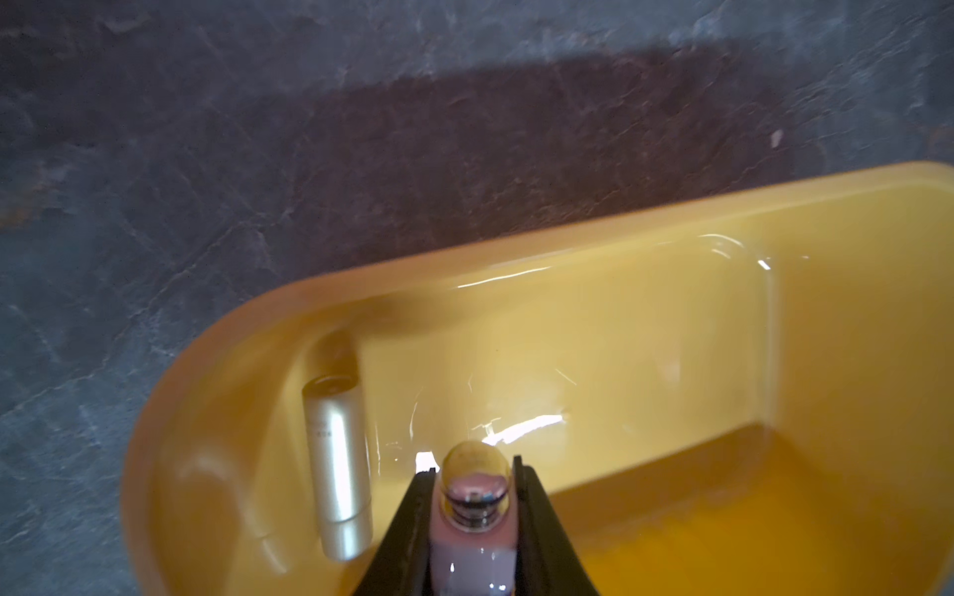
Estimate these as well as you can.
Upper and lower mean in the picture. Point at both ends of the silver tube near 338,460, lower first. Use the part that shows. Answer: 348,559 and 330,375
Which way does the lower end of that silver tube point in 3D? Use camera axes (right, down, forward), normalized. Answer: [0.01, 0.98, 0.21]
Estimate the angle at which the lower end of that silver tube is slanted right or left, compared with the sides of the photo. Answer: 6 deg right
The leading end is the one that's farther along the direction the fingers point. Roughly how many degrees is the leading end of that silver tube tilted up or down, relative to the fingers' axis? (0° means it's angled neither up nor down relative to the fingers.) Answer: 75 deg up
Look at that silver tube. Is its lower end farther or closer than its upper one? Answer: Farther
